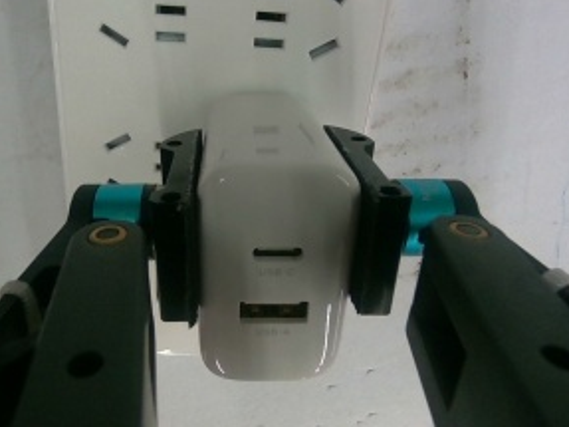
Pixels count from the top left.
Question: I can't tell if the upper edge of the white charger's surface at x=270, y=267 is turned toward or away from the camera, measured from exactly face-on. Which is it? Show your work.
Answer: Normal (right, down, forward): (0.11, 0.40, -0.91)
Result: toward the camera

